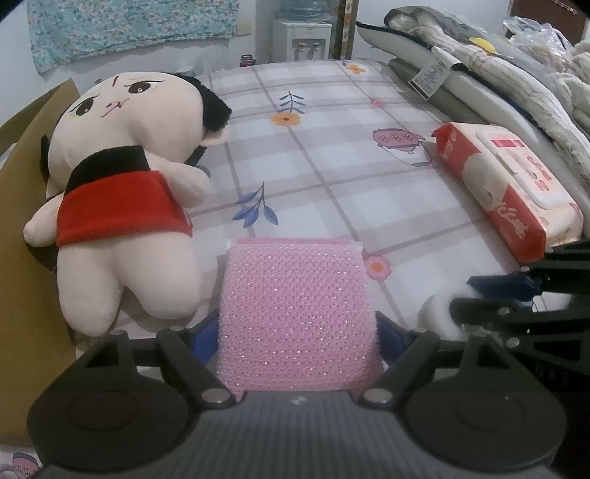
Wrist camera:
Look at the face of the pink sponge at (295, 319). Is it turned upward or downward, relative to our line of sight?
up
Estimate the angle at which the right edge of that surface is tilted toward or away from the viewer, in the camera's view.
away by 3 degrees
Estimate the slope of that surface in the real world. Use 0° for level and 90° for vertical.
1 degree
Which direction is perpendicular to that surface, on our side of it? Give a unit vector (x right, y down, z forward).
x=0.04, y=-0.56, z=-0.83
